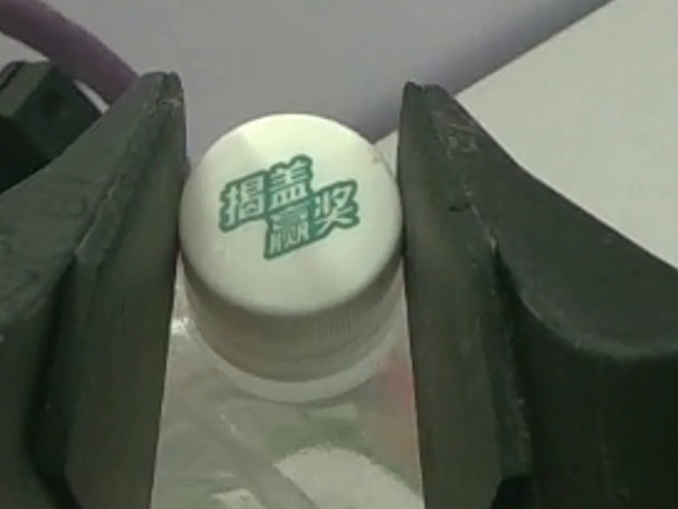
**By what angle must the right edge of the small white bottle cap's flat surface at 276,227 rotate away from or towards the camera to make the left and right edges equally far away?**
Turn it 8 deg away from the camera

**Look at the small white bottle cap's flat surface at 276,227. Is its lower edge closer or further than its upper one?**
Closer

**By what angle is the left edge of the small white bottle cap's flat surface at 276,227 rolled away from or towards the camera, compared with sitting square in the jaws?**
7 deg away from the camera

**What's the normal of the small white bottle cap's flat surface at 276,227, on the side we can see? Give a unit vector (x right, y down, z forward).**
(-0.09, -0.29, -0.95)

